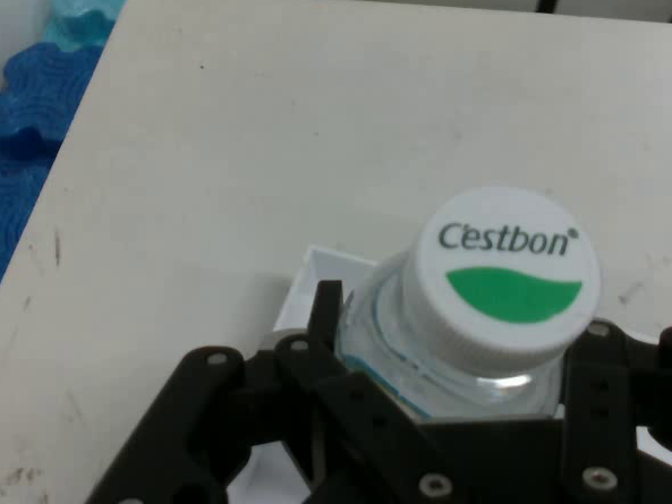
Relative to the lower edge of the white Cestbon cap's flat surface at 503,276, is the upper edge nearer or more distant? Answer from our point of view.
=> More distant.
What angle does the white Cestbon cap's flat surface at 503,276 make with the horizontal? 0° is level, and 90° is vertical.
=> 1 degree.
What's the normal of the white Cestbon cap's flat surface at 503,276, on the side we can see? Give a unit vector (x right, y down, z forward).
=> [-0.03, -0.49, -0.87]
